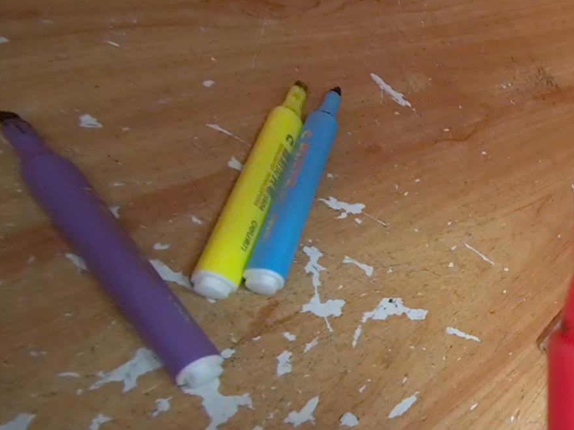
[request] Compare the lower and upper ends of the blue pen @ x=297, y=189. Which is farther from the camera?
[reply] Upper.
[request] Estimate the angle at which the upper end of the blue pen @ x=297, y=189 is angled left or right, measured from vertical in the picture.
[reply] Right by 21°.
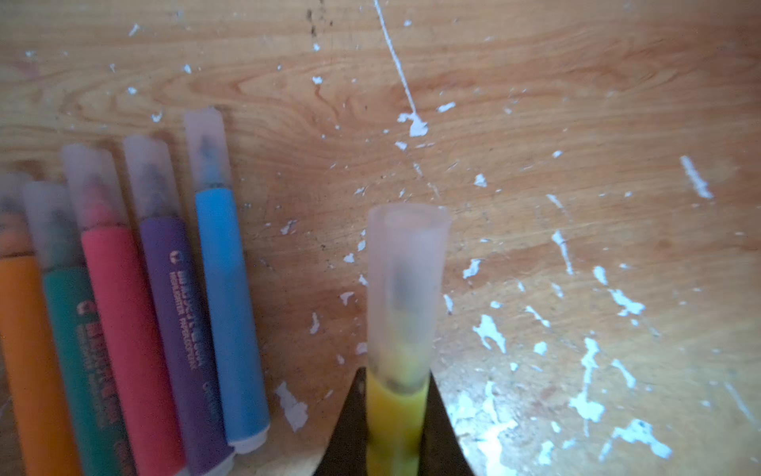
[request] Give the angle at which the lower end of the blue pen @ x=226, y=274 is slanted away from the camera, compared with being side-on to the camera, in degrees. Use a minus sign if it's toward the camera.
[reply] -7
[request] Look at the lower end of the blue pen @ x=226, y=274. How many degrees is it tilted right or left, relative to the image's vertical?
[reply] Right by 8°.
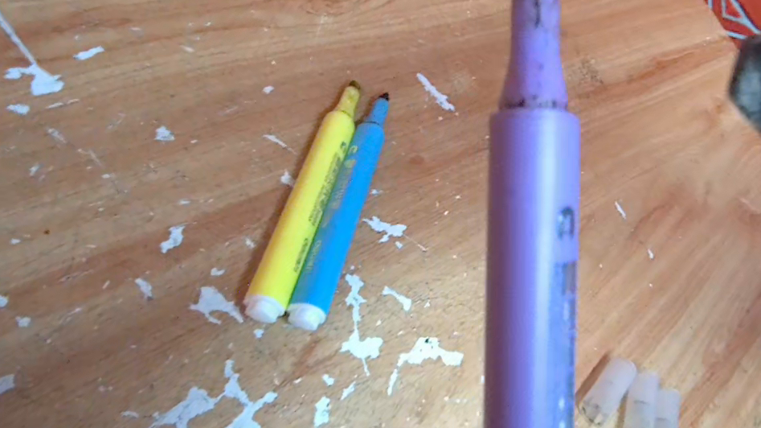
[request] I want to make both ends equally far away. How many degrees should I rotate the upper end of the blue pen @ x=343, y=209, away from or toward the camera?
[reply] Turn it toward the camera by 31°.
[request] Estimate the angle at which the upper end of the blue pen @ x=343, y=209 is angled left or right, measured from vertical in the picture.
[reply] Right by 19°.
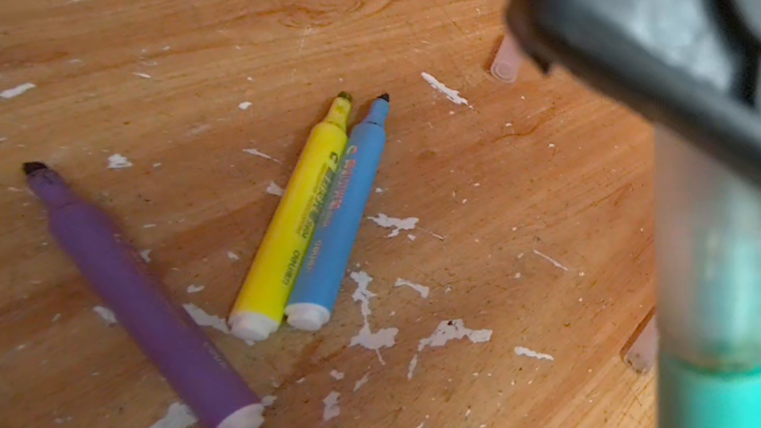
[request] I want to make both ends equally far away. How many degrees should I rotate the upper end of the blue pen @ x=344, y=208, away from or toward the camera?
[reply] Turn it toward the camera by 33°.
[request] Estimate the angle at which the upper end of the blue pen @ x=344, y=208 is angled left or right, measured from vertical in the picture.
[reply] Right by 19°.
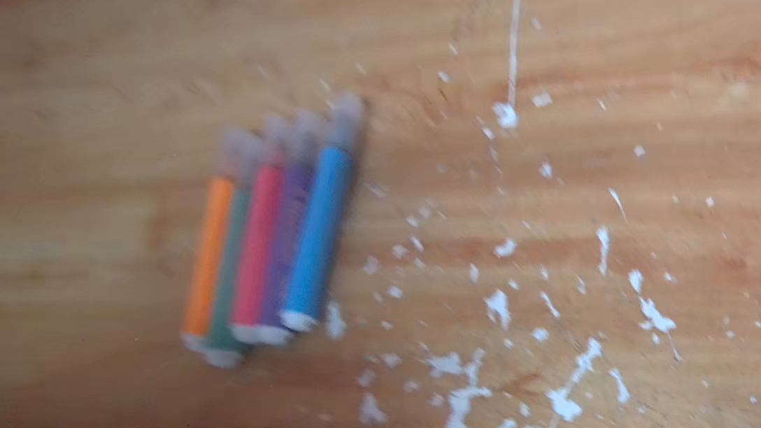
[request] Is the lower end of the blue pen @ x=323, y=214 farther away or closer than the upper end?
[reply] Closer.
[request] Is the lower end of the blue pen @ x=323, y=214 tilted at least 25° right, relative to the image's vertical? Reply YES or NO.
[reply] NO
